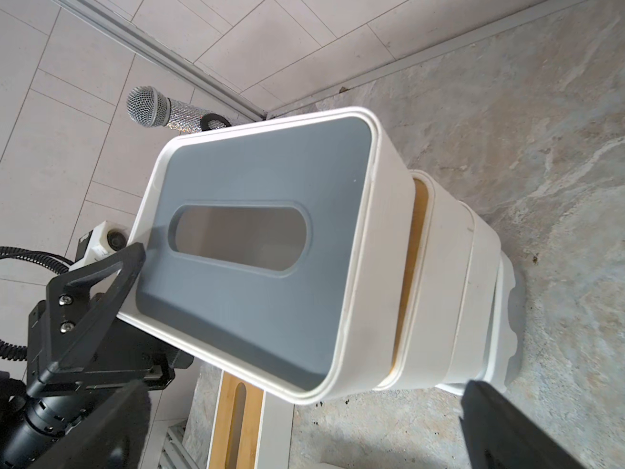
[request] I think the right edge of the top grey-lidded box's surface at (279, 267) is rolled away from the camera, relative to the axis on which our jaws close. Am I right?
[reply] No
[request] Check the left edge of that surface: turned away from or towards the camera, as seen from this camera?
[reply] Away
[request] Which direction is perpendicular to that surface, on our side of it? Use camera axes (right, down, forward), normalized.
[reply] x=-0.57, y=-0.15, z=-0.81
